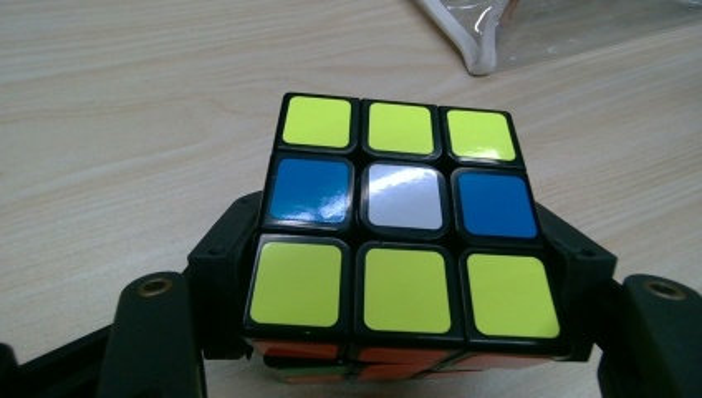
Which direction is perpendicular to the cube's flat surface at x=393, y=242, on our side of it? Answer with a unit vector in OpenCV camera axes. (0.06, -0.51, -0.86)
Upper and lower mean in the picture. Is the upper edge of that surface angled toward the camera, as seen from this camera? No
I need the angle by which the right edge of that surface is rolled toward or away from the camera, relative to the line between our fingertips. 3 degrees away
